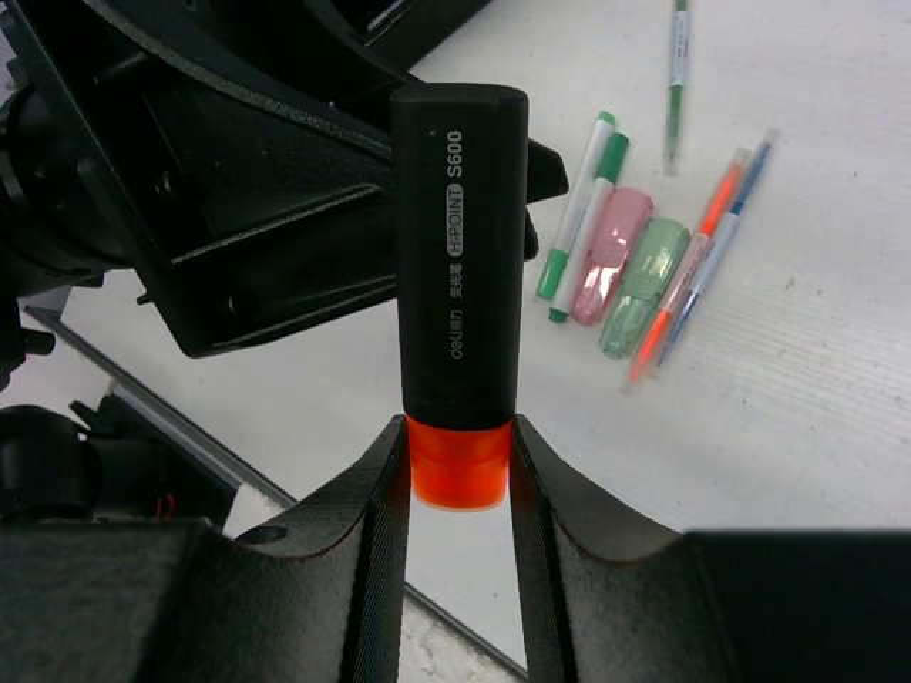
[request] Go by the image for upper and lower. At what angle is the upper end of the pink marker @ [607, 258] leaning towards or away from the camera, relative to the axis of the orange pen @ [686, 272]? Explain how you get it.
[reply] Ends: upper [634, 189]; lower [581, 323]
Axis, lower to upper (right, down, forward): x=0.35, y=-0.93, z=-0.08
Other ends: upper [745, 150]; lower [632, 382]
Other axis, lower to upper: x=0.42, y=-0.91, z=-0.07
Result: towards by 1 deg
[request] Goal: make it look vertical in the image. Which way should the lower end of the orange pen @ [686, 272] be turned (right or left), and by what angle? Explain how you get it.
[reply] Ends: lower [632, 382]; upper [745, 150]
Result: turn it right by 26 deg
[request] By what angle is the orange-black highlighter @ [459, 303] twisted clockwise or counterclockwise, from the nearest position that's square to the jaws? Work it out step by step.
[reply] Ends: upper [459, 84]; lower [459, 510]
Axis, lower to upper (right, down, forward): x=0.00, y=-0.91, z=-0.42
Fingers: x=0.01, y=-0.76, z=0.65
Result: 0 deg
